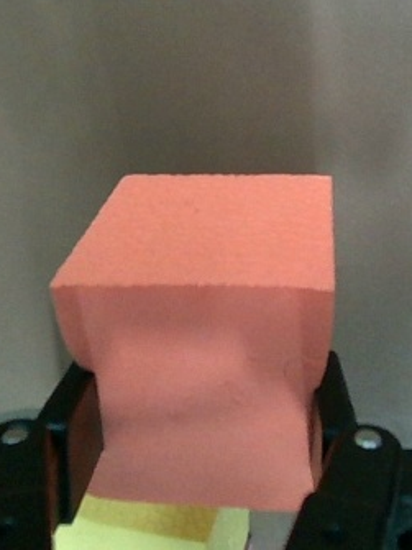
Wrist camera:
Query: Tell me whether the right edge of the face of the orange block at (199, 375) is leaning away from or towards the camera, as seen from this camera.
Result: Towards the camera
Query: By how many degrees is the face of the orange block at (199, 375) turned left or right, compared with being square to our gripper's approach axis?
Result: Left by 8°
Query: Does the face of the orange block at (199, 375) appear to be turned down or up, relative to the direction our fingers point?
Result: Down
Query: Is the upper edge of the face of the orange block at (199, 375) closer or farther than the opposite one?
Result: Closer
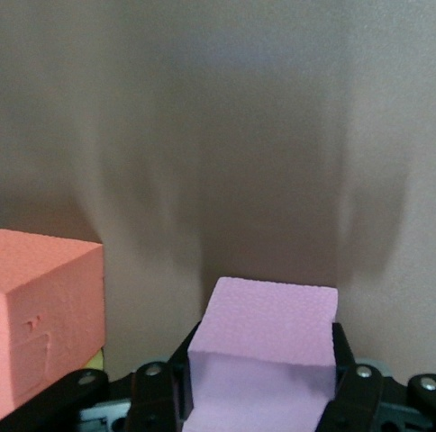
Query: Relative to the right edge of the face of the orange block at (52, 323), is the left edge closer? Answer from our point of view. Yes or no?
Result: Yes
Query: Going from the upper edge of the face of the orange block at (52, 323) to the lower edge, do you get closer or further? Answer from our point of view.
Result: Further
